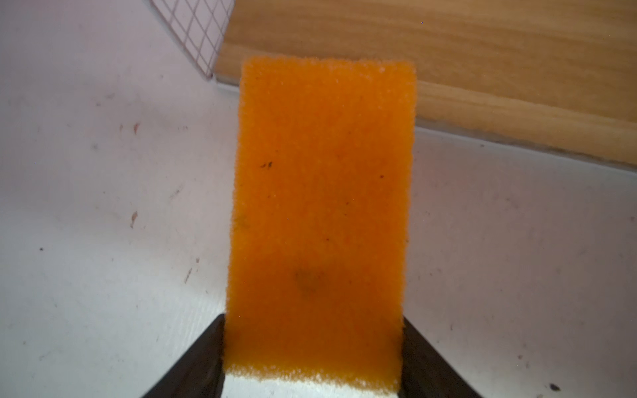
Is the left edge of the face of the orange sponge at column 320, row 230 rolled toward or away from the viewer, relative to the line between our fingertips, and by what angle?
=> 4 degrees away
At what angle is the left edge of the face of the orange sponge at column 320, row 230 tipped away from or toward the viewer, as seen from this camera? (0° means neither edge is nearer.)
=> 1 degree toward
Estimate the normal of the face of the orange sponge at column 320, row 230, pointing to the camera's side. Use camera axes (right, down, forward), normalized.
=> (0.00, -0.02, -1.00)
